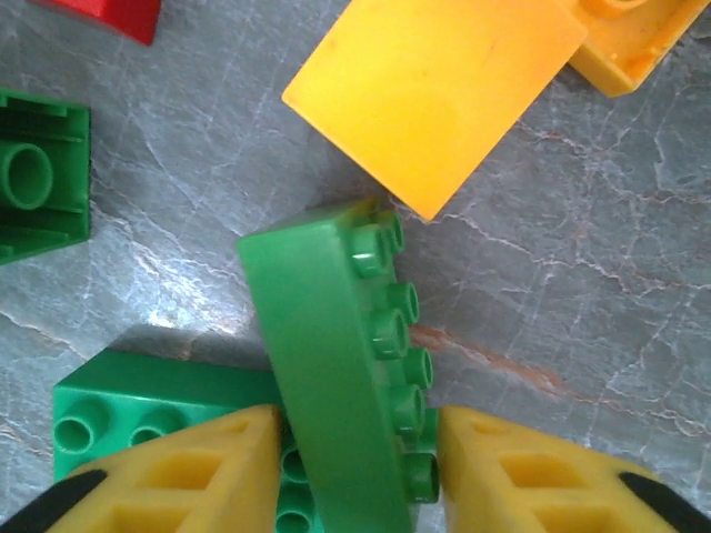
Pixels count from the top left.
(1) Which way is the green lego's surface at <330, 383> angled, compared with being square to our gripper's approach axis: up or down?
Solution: up
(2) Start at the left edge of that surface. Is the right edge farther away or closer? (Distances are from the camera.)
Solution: closer
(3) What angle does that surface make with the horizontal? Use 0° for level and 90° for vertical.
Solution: 8°
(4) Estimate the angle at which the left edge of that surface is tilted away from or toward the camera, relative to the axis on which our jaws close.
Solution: 7° away from the camera
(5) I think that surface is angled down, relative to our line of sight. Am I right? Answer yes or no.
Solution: yes
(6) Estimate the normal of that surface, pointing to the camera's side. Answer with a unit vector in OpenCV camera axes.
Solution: x=-0.14, y=0.27, z=-0.95
